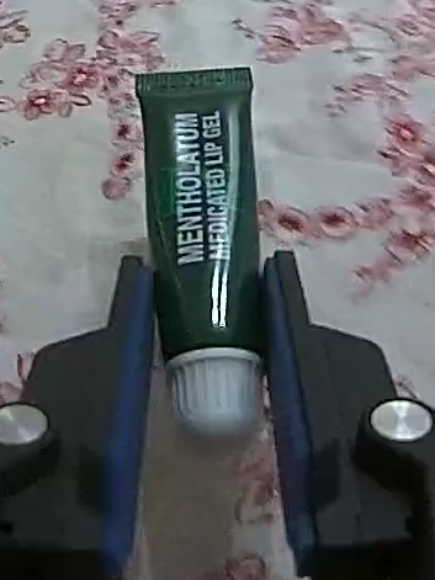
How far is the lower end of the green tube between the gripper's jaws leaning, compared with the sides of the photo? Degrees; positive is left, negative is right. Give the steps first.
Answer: Ends: lower 219,436; upper 187,70
Result: -5
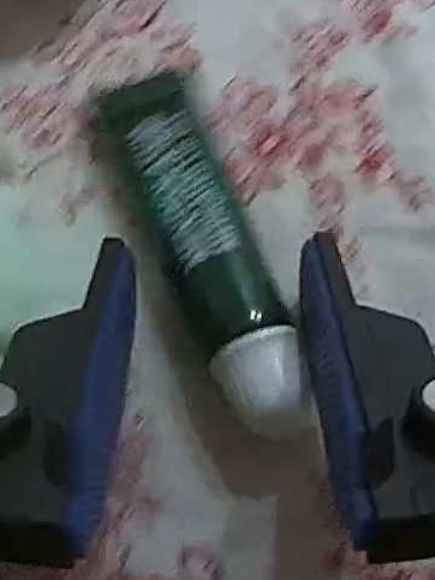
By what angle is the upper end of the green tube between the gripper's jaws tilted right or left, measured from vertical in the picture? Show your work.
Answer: Ends: upper 134,77; lower 288,435
Result: left by 23 deg
